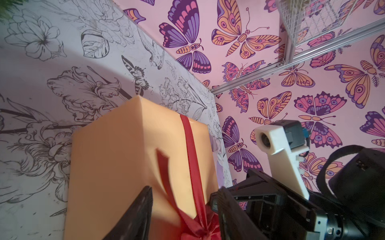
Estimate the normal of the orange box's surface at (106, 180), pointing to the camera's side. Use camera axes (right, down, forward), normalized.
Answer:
x=-0.41, y=-0.17, z=-0.89
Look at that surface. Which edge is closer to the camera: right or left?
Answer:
right
